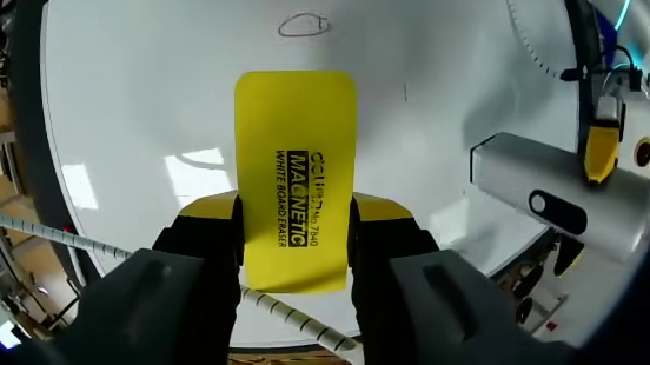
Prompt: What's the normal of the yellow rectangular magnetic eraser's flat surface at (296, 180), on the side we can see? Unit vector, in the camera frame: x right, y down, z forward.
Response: (0.16, 0.29, -0.94)

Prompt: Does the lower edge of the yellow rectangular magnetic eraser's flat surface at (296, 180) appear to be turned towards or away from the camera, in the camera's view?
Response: away

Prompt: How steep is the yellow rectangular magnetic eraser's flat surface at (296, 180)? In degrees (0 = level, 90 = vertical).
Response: 4 deg

